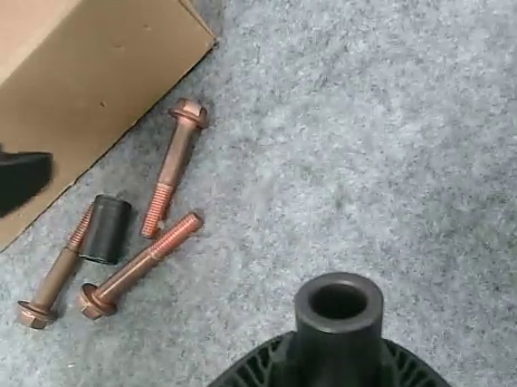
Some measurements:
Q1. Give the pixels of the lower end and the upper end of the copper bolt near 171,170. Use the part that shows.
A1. 147,237 and 195,102

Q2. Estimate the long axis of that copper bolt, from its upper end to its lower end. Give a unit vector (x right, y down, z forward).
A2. [-0.33, 0.93, -0.13]

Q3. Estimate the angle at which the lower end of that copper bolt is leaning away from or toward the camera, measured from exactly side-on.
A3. 7° toward the camera

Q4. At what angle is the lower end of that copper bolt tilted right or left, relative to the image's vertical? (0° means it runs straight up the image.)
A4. 20° left

